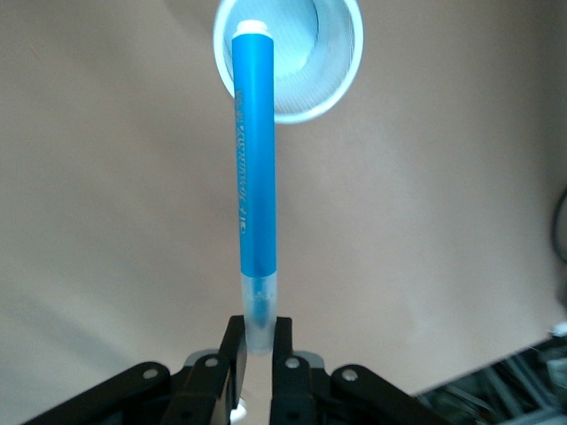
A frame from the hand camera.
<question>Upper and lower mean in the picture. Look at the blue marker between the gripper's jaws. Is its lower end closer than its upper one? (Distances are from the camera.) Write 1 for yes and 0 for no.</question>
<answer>0</answer>
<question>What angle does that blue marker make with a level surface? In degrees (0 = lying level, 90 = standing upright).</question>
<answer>20 deg</answer>
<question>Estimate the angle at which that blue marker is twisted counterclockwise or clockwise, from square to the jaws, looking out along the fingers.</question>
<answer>0 deg</answer>
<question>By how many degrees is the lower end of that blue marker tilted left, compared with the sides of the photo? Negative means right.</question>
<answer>-2</answer>
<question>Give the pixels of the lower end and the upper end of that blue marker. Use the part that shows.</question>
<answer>[263, 354] and [252, 20]</answer>
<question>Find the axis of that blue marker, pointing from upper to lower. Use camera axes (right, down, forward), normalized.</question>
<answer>(0.01, 0.97, 0.25)</answer>
